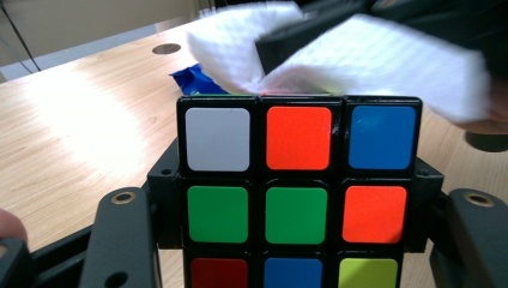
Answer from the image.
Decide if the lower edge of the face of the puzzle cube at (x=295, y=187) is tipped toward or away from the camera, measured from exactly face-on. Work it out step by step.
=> Normal (right, down, forward): [-0.05, 0.14, -0.99]
Result: away from the camera
